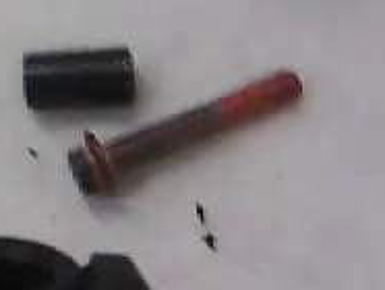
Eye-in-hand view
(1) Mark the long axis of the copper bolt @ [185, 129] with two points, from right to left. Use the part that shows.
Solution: [301, 82] and [73, 175]
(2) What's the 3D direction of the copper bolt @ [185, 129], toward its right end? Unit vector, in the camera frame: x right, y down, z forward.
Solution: x=0.90, y=-0.38, z=0.21
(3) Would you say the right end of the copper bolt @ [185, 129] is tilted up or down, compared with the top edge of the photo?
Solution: Up
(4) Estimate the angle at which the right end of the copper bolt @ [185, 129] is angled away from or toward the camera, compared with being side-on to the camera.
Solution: Away by 12°
